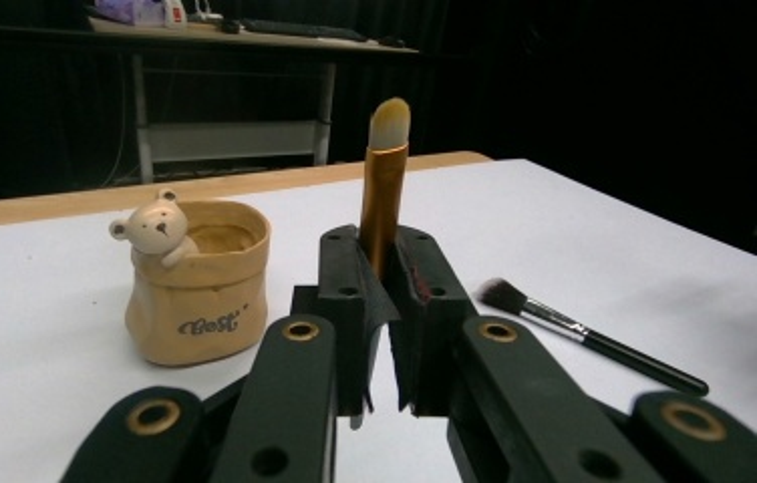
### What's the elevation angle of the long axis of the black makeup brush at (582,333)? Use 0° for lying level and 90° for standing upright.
2 deg

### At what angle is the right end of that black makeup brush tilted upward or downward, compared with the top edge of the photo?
26 deg down

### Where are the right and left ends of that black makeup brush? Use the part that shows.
(707,394) and (485,285)

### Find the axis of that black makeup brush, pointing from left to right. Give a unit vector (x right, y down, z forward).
(0.82, 0.42, -0.38)

